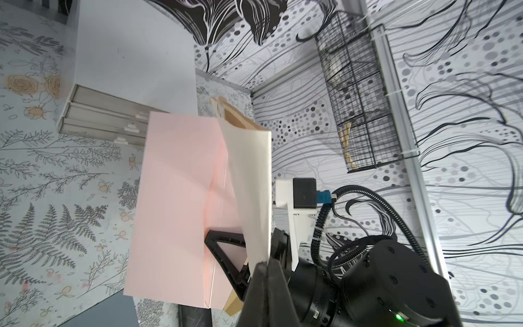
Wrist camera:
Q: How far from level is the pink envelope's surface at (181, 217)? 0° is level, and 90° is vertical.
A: 56 degrees
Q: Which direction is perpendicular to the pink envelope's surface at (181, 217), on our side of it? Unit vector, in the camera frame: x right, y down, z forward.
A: (-0.04, -0.08, -1.00)
